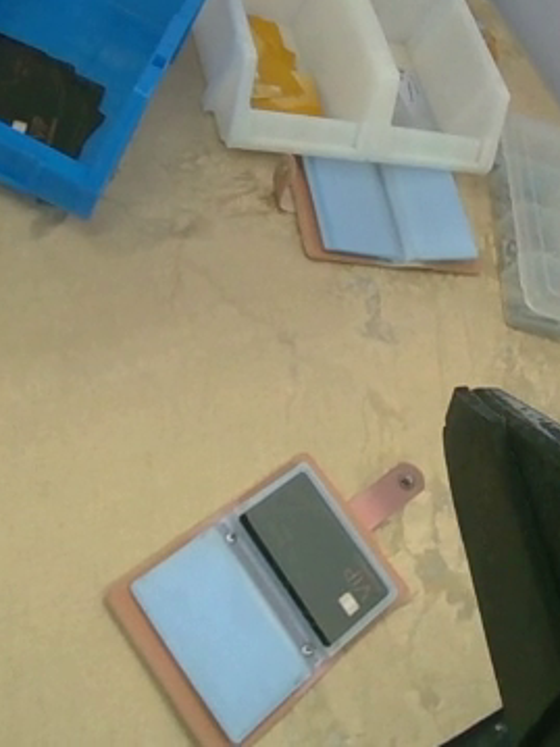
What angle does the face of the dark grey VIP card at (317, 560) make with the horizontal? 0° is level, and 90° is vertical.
4°

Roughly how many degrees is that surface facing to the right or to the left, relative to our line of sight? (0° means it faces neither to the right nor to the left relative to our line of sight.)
Right by 25°

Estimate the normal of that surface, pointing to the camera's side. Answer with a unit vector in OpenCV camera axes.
(0.38, -0.38, -0.84)

